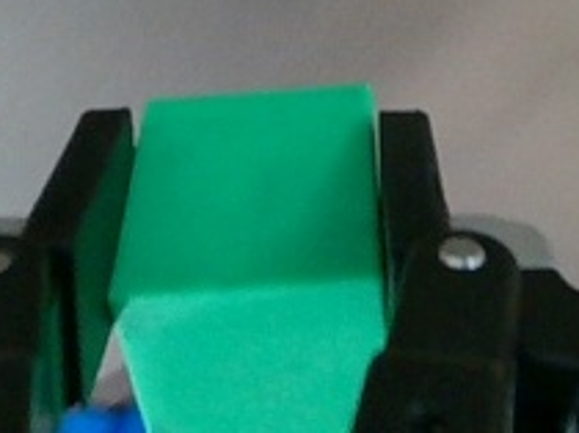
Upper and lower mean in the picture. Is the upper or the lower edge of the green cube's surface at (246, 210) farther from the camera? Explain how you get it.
Normal (right, down, forward): [-0.10, -0.63, -0.77]
Result: Upper

